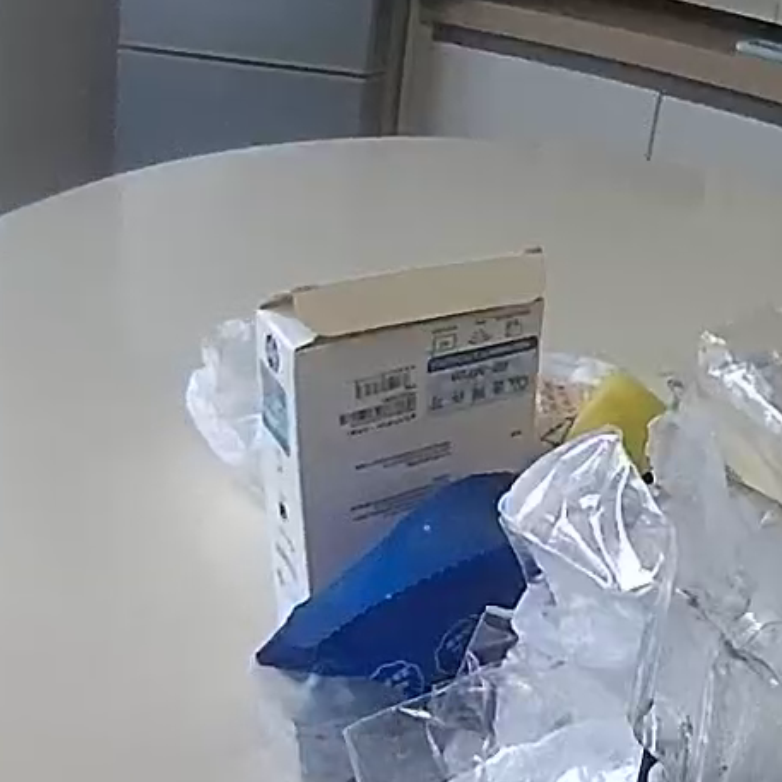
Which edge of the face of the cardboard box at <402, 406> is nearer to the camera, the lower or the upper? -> the upper edge
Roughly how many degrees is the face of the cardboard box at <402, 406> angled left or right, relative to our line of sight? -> right by 27°
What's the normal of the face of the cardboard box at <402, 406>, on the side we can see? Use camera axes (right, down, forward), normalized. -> [0.41, 0.39, -0.83]
